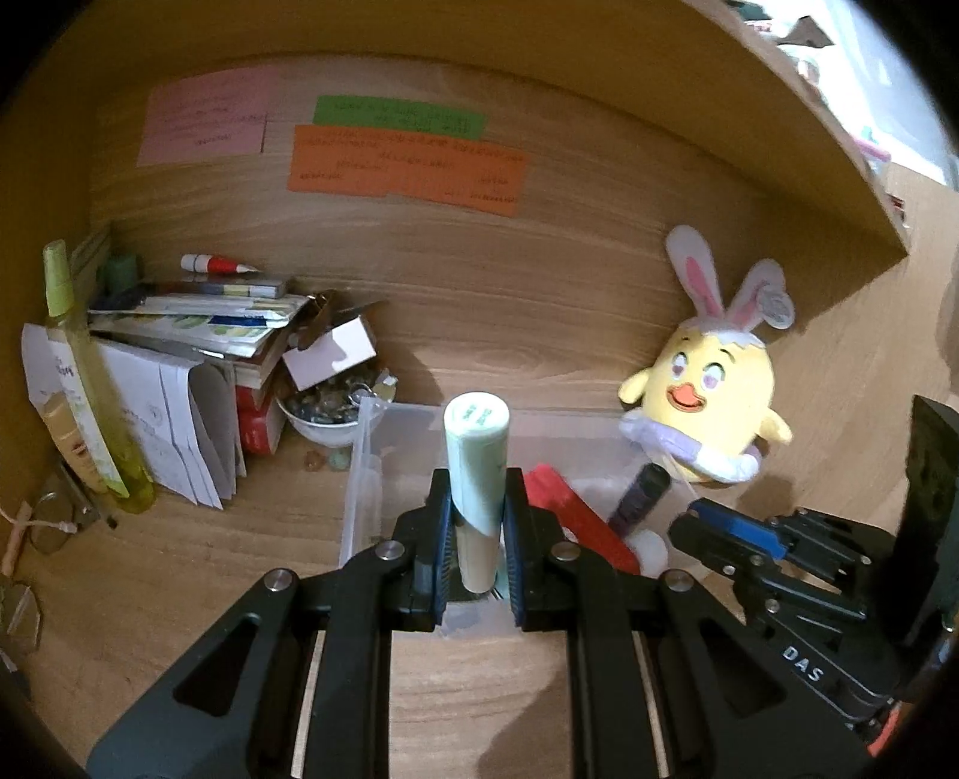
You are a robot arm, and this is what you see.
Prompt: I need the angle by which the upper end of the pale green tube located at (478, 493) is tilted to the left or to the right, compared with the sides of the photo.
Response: To the left by 2 degrees.

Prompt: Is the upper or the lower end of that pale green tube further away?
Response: The lower end.

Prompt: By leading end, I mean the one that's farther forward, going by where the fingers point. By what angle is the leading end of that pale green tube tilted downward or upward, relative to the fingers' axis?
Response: Downward by 73 degrees.

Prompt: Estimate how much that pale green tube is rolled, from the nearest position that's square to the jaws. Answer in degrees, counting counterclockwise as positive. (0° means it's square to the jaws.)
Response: 2

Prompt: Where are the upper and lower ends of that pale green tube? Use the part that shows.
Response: (475, 392) and (481, 594)

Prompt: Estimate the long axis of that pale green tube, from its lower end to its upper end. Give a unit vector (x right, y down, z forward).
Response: (-0.02, -0.84, -0.54)

